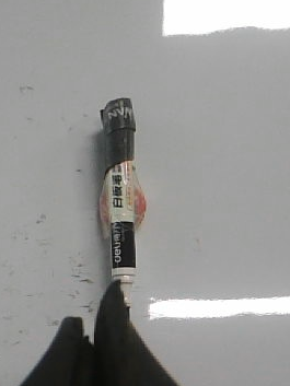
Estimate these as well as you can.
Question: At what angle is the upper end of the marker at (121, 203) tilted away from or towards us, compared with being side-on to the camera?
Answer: 16° away

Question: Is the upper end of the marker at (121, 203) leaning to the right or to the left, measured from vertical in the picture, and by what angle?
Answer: 1° left

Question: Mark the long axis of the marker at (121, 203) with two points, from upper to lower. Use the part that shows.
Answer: (118, 98) and (124, 305)

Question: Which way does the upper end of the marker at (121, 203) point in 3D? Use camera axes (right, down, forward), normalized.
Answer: (-0.04, -0.96, 0.28)

